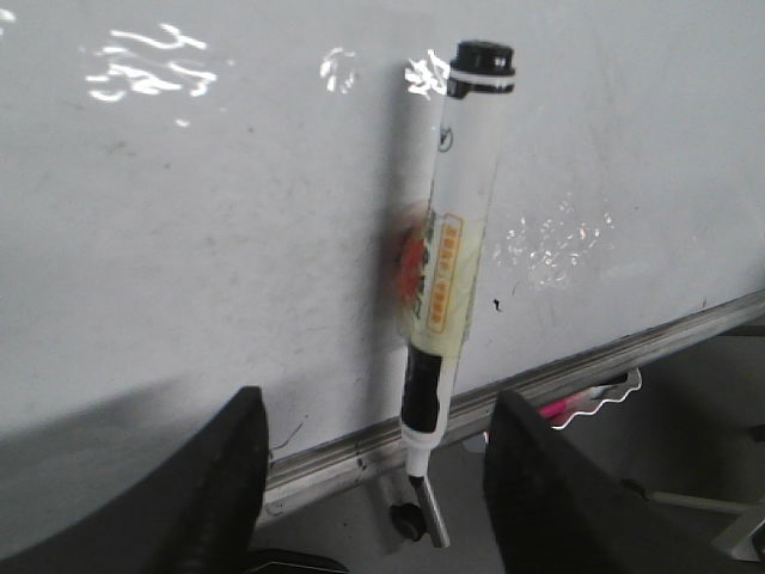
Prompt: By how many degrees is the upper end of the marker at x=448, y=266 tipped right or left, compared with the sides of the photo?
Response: right by 10°

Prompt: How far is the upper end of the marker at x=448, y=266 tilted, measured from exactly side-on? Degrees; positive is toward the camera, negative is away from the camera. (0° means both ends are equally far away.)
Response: 31

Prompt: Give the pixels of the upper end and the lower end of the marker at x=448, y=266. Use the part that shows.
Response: x=488, y=42 and x=409, y=487

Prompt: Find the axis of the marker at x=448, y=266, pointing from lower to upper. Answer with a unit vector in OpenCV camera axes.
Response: (0.10, -0.86, -0.50)

